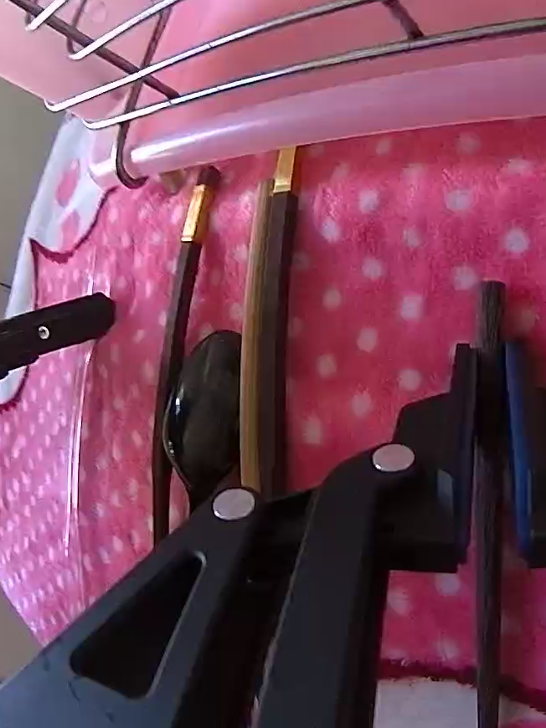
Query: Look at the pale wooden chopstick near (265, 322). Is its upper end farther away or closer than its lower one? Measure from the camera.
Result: Farther away
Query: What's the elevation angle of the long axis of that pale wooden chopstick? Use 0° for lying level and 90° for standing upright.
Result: 1 degree
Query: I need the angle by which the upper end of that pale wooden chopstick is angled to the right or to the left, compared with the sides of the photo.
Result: 4 degrees right
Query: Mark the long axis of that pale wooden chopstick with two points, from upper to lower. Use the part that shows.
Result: (286, 146) and (263, 498)
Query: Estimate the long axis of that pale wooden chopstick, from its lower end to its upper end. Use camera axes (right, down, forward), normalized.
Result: (0.06, -0.99, 0.09)
